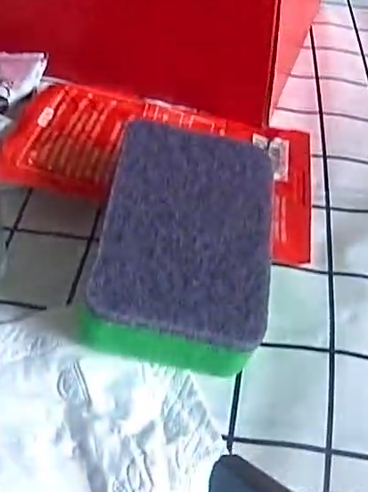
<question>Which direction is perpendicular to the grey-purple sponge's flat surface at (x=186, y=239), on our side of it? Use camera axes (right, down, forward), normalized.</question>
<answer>[0.21, -0.59, -0.78]</answer>
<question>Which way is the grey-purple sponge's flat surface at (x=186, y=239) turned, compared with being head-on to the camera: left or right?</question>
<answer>right</answer>
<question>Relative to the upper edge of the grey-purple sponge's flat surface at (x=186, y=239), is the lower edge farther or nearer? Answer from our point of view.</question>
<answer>nearer</answer>
